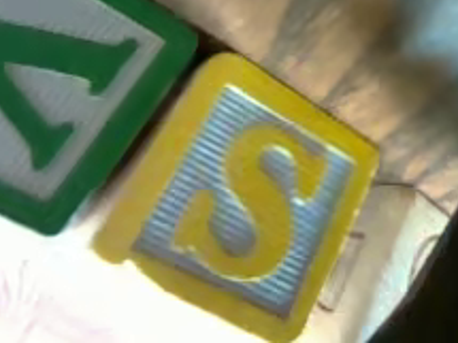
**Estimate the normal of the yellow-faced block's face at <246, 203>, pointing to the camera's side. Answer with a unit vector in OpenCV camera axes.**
[0.33, -0.08, -0.94]

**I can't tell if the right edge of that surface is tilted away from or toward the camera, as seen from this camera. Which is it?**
Away.

